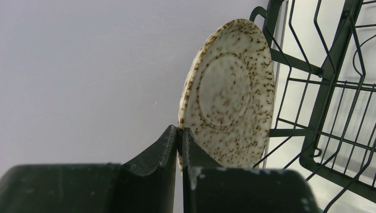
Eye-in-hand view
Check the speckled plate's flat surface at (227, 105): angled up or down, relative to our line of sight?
Down.
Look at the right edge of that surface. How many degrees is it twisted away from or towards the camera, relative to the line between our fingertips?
Away by 32 degrees.
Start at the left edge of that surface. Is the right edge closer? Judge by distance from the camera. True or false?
False.
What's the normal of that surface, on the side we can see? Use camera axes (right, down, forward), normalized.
x=0.53, y=0.20, z=-0.82
